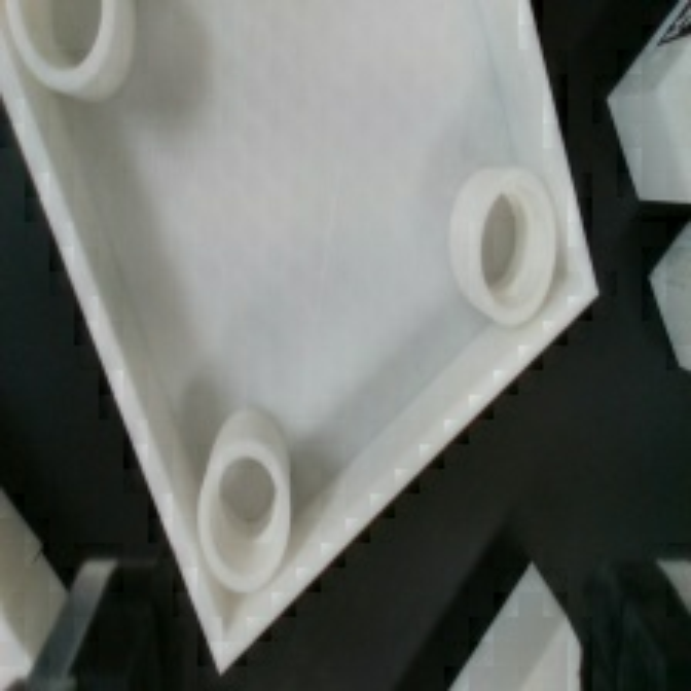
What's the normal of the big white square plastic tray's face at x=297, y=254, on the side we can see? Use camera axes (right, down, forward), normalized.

x=0.11, y=0.19, z=-0.98

